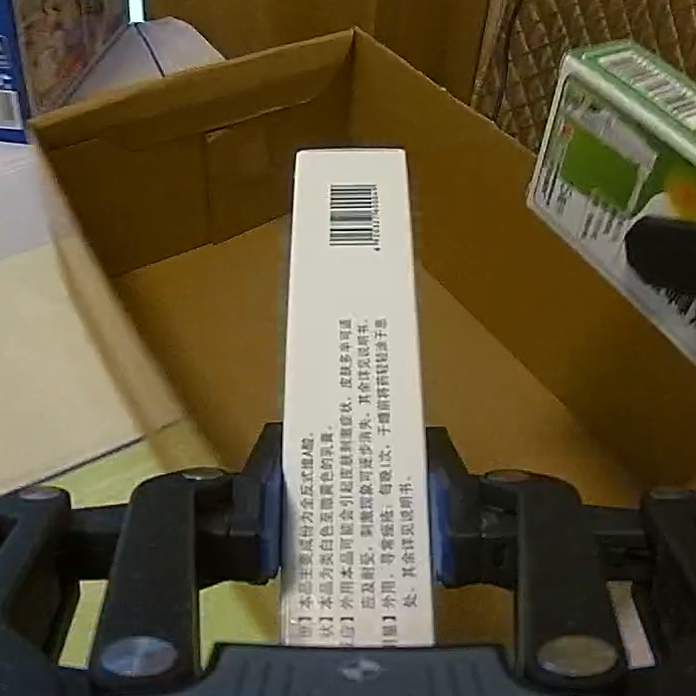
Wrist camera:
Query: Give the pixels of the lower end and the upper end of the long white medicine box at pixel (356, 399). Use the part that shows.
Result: (364, 648) and (348, 148)
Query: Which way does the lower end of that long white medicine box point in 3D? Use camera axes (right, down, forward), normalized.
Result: x=0.02, y=0.87, z=-0.49
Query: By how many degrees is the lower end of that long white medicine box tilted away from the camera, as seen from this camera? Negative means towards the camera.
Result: -29
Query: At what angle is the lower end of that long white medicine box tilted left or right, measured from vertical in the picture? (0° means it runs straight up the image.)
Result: Right by 2°
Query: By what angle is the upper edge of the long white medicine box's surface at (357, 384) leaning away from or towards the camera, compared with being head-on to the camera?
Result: Away by 27°
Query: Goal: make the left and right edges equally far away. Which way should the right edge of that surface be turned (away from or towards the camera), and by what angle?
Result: Turn it away from the camera by 1°
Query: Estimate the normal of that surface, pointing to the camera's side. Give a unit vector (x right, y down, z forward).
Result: x=-0.03, y=-0.49, z=-0.87
